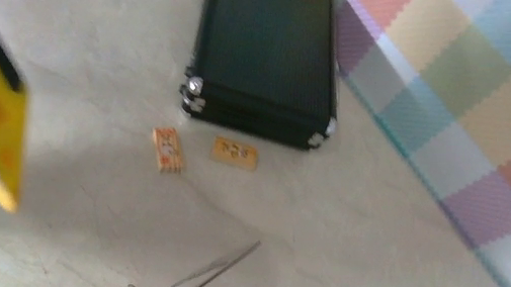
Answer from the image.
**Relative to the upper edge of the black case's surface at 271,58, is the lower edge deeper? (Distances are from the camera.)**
nope

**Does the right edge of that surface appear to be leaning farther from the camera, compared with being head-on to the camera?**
yep

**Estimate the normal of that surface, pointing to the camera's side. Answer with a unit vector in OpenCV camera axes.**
(0.37, -0.57, -0.73)

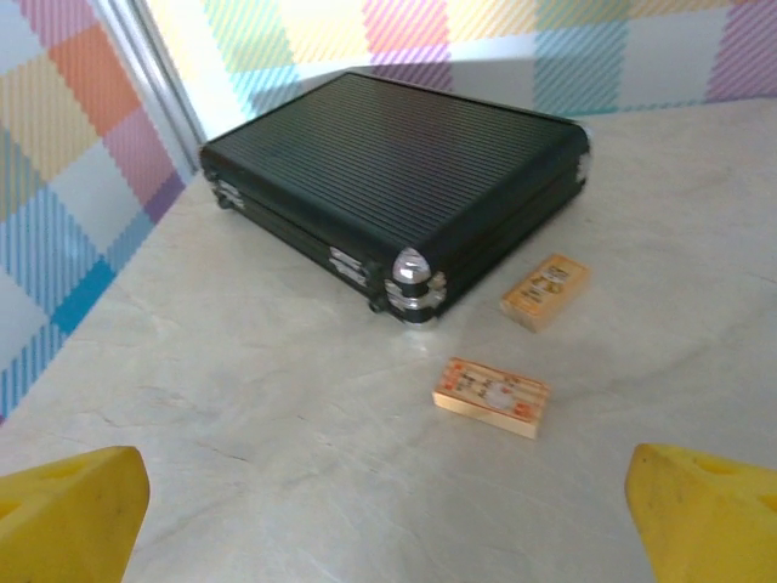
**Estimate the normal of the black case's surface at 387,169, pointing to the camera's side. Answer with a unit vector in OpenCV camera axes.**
(-0.17, -0.70, -0.69)

